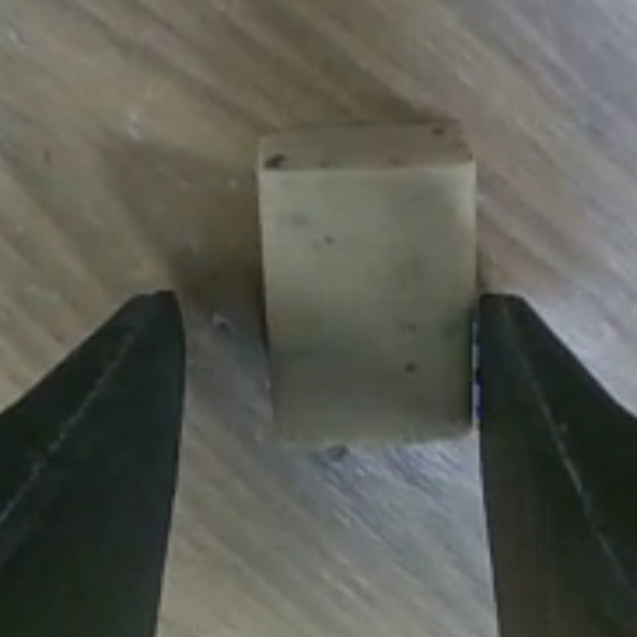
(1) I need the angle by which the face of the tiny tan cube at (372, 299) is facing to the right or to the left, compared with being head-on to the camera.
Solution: 0 degrees
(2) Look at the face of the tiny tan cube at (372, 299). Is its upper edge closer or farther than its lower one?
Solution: Closer
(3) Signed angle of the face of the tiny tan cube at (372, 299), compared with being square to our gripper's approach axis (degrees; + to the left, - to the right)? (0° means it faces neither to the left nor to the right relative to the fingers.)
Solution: 0
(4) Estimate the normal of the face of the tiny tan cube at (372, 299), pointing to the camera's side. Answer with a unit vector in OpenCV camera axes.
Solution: (-0.04, 0.47, -0.88)
